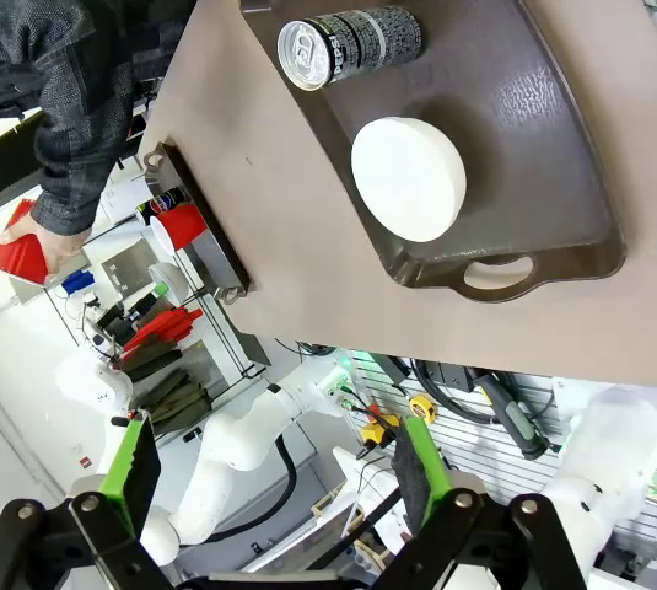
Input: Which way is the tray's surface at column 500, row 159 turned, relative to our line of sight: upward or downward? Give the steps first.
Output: Normal (right, down, forward): x=-0.72, y=0.53, z=-0.45
Result: Down.
